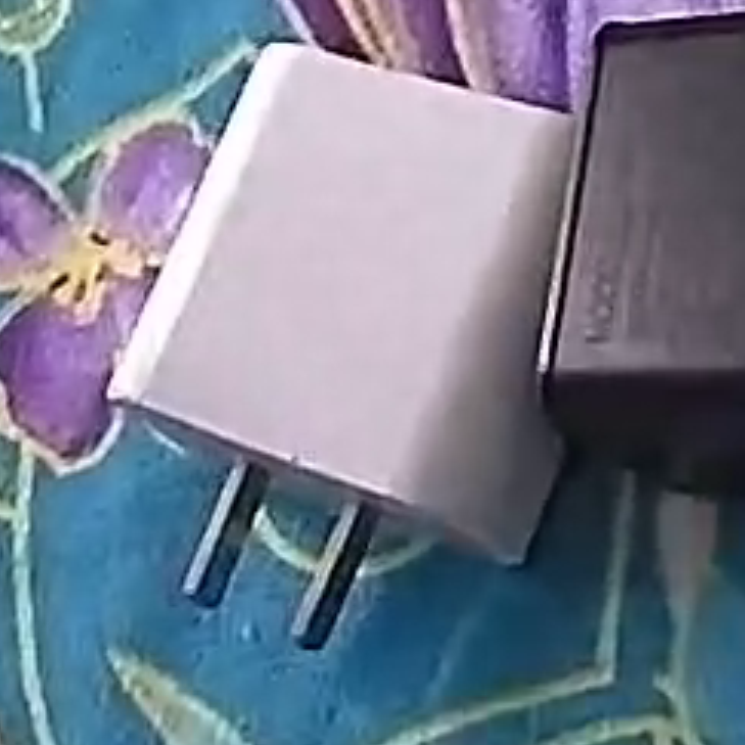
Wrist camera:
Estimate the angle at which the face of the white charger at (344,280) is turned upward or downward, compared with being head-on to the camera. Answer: 18° upward
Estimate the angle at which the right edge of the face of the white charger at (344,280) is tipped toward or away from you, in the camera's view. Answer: 20° toward me
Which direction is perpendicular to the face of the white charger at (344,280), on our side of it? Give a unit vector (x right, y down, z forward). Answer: x=-0.32, y=-0.25, z=-0.92
